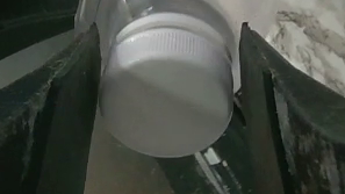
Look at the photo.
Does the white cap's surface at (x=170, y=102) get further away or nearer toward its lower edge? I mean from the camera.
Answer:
further away
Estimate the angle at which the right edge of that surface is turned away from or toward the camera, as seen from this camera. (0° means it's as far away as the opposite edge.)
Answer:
3 degrees toward the camera
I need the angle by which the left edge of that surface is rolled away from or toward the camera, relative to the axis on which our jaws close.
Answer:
0 degrees
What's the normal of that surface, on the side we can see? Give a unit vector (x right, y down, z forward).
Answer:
[-0.03, 0.56, -0.83]
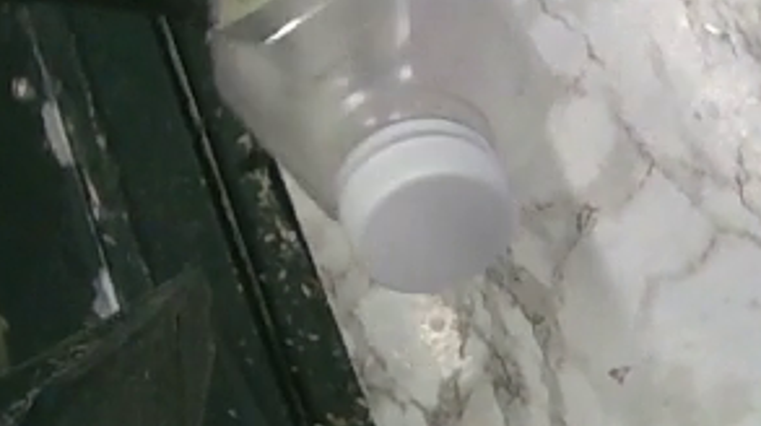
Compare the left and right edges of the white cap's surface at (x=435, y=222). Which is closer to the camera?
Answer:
the left edge
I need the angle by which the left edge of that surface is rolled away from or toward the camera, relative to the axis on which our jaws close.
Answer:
21 degrees toward the camera
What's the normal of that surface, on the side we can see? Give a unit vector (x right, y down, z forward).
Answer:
[0.24, 0.57, -0.79]
